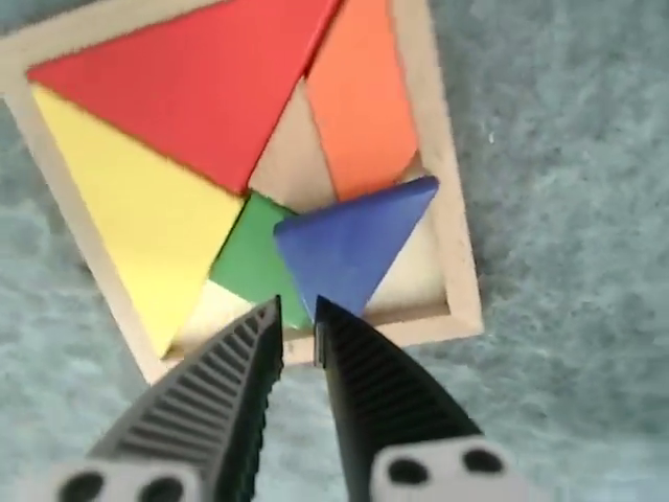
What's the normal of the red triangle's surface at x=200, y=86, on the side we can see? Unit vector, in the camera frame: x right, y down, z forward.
[-0.04, 0.40, -0.92]
